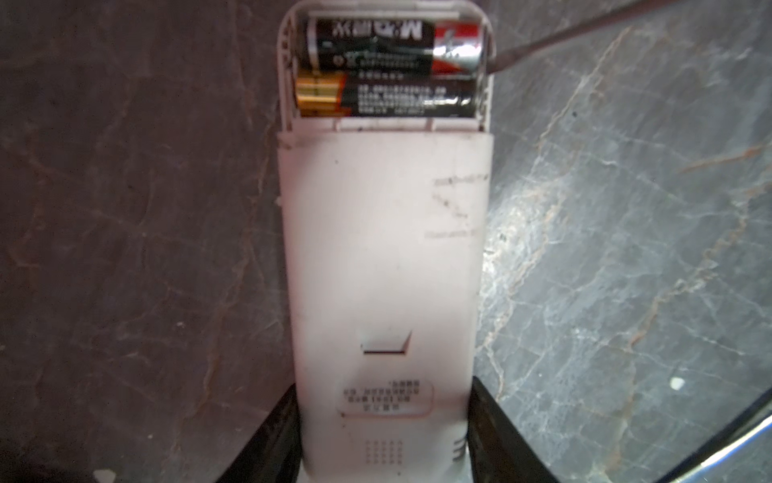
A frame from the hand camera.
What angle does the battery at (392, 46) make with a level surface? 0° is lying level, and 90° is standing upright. 2°
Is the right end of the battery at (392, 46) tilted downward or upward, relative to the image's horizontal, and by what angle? 3° down
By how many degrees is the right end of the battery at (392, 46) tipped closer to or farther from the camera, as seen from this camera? 3° farther
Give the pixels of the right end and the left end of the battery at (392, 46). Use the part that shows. (484, 51) and (299, 42)
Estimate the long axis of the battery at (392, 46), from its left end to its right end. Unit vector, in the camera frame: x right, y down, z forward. (1.00, 0.02, 0.05)
